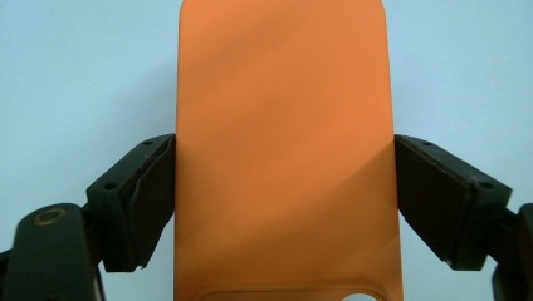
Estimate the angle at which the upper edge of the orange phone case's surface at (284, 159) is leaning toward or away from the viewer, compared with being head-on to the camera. Away from the viewer by 3 deg
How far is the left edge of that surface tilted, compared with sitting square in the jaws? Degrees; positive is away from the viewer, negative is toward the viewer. -1
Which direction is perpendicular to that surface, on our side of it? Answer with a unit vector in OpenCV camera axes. (0.02, -0.09, -1.00)
